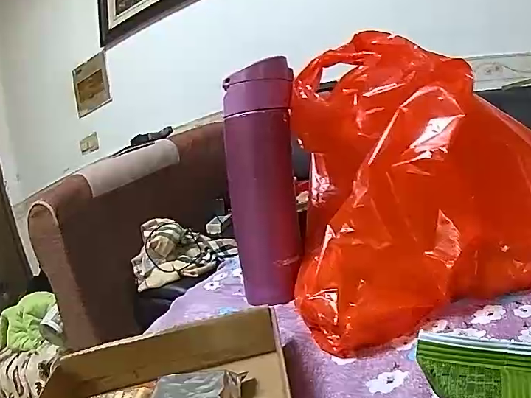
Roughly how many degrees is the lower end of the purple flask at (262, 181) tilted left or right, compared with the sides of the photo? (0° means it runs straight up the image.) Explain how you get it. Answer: Ends: lower (275, 304); upper (259, 58)
Result: right by 4 degrees
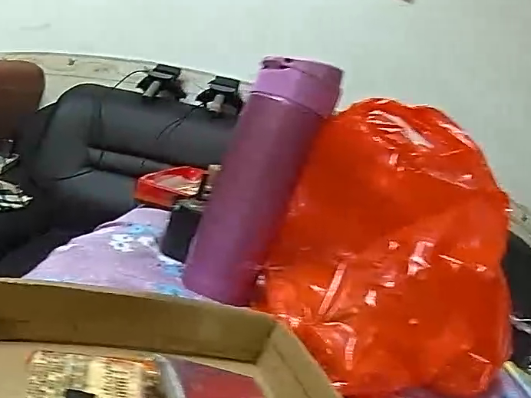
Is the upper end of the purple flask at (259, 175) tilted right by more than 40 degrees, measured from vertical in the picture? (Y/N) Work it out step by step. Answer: Ends: upper (309, 56); lower (211, 298)
Result: N
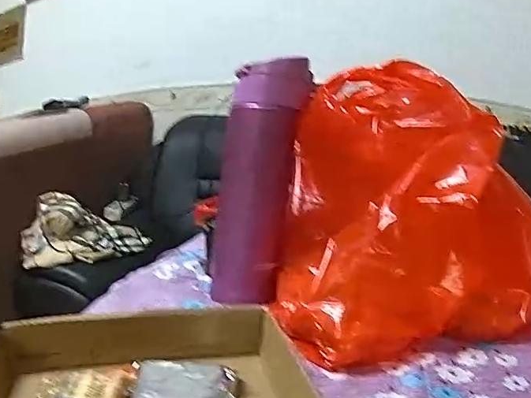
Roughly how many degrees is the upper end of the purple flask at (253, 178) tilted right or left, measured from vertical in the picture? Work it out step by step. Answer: Ends: upper (278, 53); lower (237, 305)
Result: right by 9 degrees
